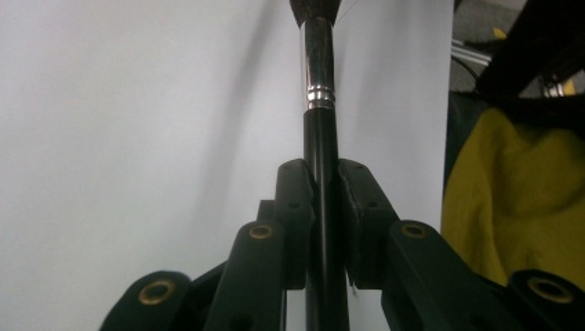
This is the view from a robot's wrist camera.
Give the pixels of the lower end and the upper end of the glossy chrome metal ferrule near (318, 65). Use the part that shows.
(320, 108) and (316, 17)
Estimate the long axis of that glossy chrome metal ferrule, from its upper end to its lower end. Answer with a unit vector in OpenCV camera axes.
(0.02, 0.98, -0.22)
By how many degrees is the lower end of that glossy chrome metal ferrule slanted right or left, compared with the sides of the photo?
right by 2 degrees
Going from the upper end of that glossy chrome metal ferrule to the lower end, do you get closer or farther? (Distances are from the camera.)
closer
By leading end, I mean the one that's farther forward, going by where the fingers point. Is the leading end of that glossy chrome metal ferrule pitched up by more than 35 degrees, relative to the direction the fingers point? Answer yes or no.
yes
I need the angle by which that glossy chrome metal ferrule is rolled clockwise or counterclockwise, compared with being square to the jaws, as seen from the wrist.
counterclockwise by 1 degree
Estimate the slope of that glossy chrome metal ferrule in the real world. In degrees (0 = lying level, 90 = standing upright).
10 degrees
